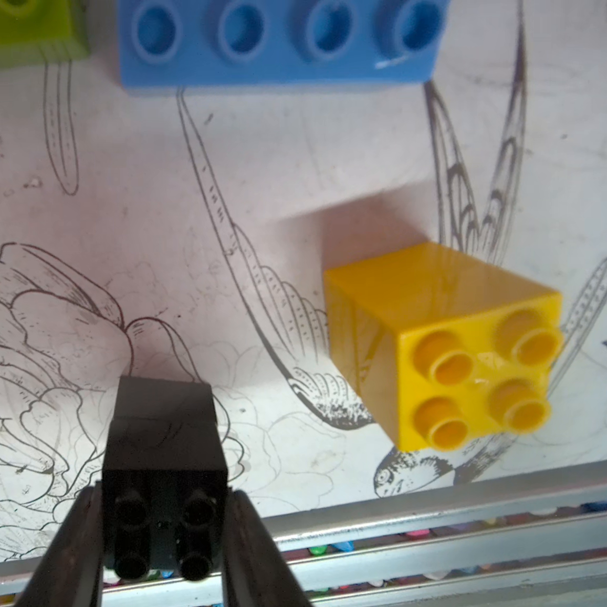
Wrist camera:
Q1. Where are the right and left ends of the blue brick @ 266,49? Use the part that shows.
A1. 441,48 and 118,50

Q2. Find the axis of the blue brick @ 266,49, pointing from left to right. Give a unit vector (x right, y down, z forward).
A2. [0.94, 0.01, 0.34]

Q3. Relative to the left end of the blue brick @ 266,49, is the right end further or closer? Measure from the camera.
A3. Further.

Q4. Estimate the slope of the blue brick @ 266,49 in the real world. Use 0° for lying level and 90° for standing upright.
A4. 1 degree.

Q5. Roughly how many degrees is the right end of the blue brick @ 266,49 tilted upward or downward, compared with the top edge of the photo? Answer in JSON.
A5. {"direction": "none", "degrees": 0}

